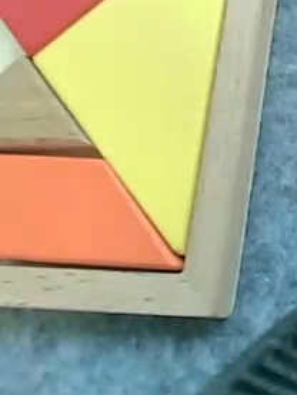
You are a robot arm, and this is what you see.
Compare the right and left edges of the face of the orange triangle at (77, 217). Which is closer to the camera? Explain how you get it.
Normal (right, down, forward): [-0.51, -0.19, -0.84]
Result: Right.

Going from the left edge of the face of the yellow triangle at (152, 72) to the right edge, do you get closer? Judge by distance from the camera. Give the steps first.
Normal (right, down, forward): [-0.50, -0.21, -0.84]
Result: Yep.

